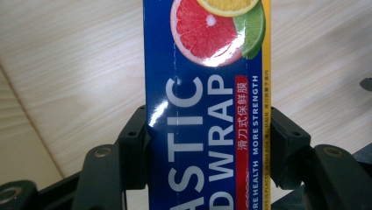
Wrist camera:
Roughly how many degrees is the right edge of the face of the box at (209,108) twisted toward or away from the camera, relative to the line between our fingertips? 2° away
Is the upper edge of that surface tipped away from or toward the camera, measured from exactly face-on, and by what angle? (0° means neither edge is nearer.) 2° toward
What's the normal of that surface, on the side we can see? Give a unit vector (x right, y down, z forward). x=0.04, y=0.02, z=-1.00
